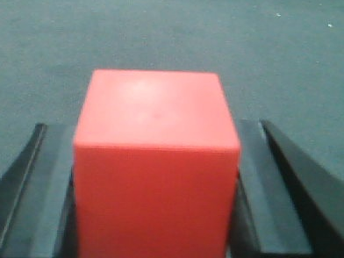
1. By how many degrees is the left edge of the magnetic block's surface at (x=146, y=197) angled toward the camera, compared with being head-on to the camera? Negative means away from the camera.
1
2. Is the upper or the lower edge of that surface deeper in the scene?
lower
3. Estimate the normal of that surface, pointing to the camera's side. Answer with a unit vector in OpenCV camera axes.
x=0.06, y=0.59, z=-0.81
